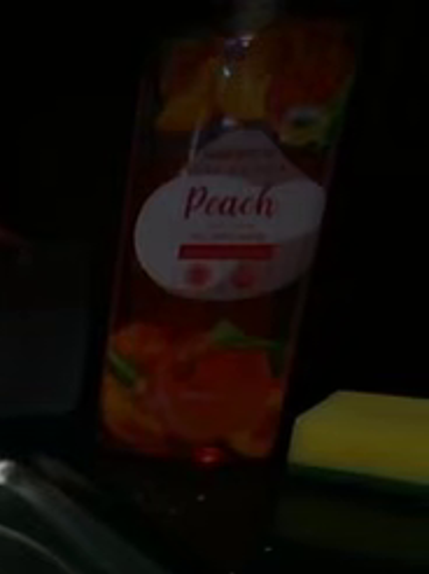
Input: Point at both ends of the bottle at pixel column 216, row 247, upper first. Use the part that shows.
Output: column 260, row 0 and column 179, row 461
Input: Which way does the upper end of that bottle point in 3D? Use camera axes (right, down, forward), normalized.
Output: x=0.10, y=-0.99, z=-0.12
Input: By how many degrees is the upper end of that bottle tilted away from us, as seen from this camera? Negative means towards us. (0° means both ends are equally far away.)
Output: -5
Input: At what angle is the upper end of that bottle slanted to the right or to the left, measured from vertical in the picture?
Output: 10 degrees right
